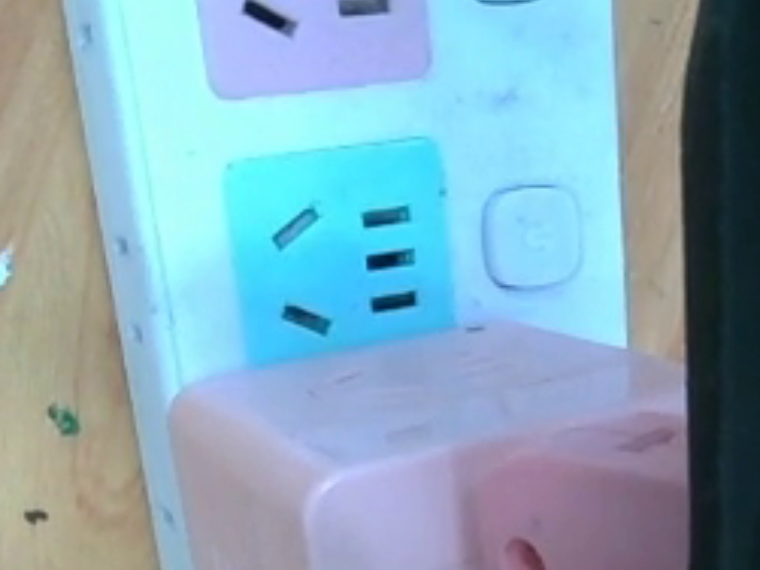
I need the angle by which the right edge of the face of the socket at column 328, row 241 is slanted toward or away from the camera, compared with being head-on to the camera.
Away from the camera by 19°
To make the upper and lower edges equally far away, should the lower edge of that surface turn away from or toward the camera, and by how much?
Turn it toward the camera by 1°
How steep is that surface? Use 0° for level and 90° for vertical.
2°
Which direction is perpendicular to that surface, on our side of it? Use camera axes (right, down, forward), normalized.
(0.36, 0.05, -0.93)
